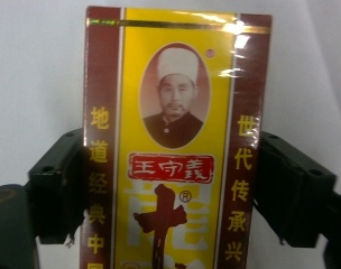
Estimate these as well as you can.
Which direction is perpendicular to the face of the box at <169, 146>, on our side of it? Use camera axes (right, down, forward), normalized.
(0.09, 0.11, -0.99)
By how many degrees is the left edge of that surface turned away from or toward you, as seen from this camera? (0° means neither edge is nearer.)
5° toward me.
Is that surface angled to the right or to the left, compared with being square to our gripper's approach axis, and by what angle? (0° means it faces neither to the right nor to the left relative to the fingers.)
2° to the left.
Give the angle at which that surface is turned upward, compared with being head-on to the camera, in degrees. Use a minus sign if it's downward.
-9
